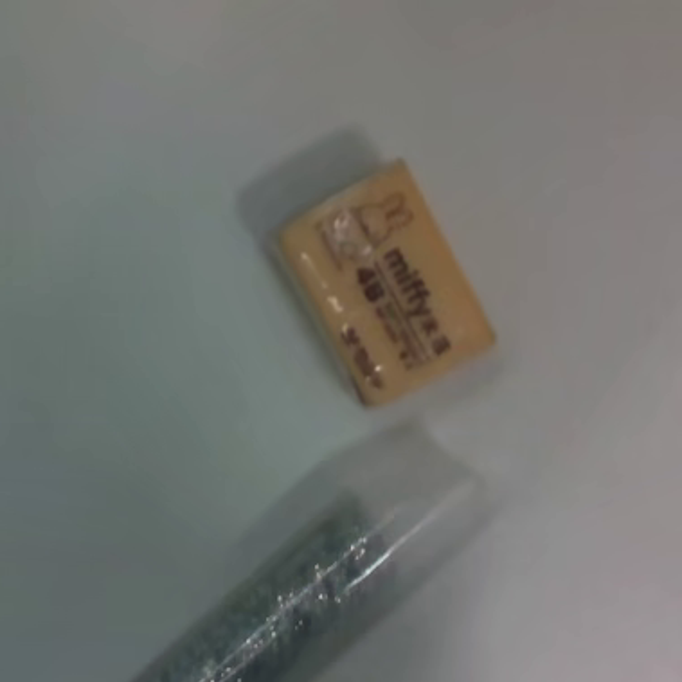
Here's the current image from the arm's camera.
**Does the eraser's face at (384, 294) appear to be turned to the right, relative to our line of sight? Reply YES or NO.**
YES

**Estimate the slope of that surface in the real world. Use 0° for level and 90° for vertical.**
1°

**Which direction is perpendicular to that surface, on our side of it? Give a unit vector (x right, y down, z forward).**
[0.19, 0.01, -0.98]

